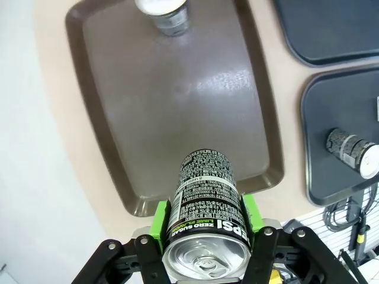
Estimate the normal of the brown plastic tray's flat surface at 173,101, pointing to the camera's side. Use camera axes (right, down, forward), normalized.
x=-0.03, y=0.29, z=-0.96
